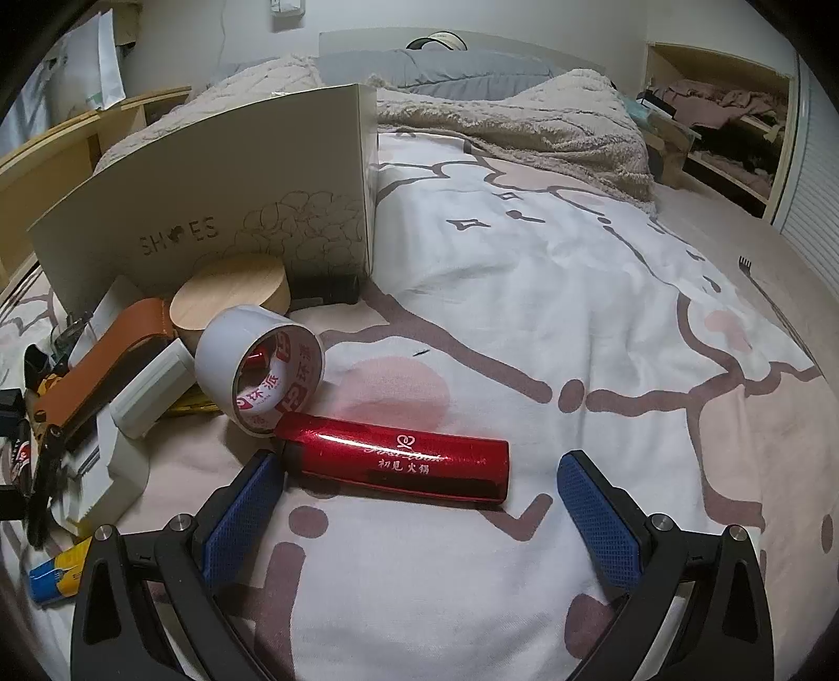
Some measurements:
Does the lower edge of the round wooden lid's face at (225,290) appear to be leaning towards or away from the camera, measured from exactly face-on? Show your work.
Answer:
Normal (right, down, forward): x=0.06, y=-0.71, z=-0.70
Result: Towards.
